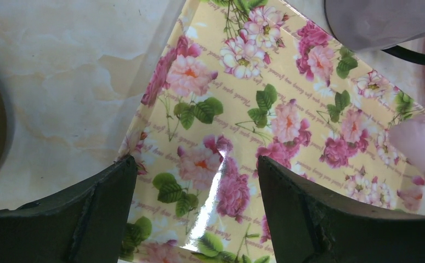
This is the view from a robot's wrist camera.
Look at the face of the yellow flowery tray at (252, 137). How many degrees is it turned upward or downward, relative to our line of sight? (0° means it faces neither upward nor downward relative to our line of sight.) 1° up
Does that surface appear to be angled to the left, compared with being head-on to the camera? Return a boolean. False
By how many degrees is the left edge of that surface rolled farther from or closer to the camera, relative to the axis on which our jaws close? 20° closer
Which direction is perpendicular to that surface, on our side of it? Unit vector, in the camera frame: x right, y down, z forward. [0.40, -0.03, -0.92]
